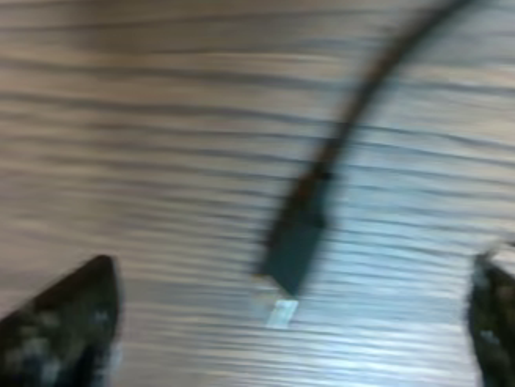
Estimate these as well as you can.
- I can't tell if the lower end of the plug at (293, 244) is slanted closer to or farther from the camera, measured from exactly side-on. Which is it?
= farther
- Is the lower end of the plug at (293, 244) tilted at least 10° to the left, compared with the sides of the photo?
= yes
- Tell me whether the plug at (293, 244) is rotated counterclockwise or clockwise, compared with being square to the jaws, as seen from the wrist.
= CW
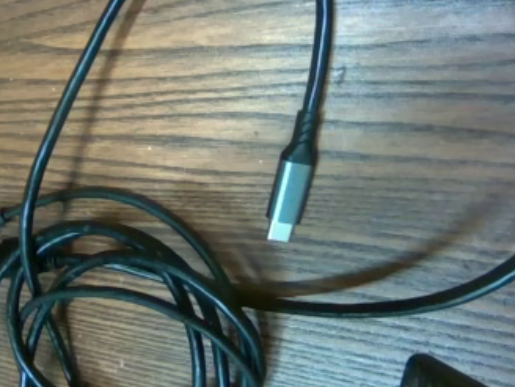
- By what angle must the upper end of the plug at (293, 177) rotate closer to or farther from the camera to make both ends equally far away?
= turn it farther from the camera by 13°
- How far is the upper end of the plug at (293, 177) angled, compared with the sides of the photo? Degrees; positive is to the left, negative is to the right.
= -15
